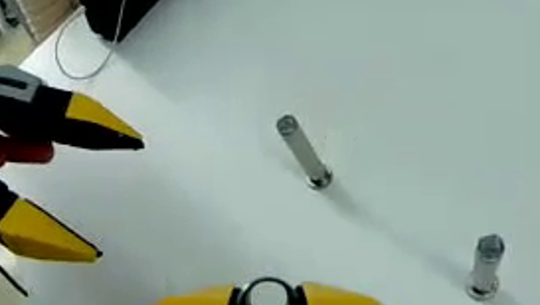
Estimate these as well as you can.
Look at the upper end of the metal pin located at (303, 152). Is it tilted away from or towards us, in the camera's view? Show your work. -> Ends: upper (281, 117); lower (326, 186)
Axis, lower to upper (right, down, forward): (-0.40, -0.53, -0.74)
Result: Towards us
